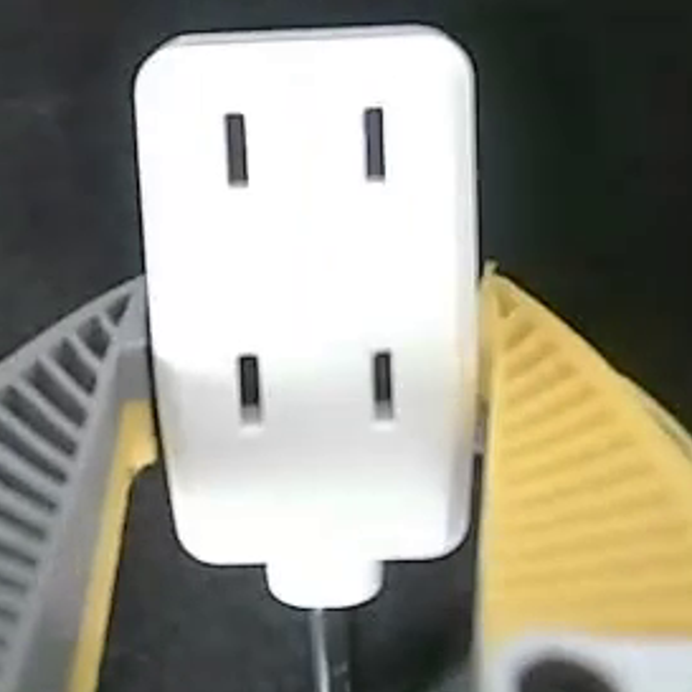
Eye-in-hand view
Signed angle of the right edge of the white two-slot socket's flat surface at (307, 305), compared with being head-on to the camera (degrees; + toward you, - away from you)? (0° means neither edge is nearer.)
4
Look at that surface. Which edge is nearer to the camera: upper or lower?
The upper edge.
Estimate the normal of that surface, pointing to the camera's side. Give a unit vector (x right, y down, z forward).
(-0.03, 0.38, -0.92)
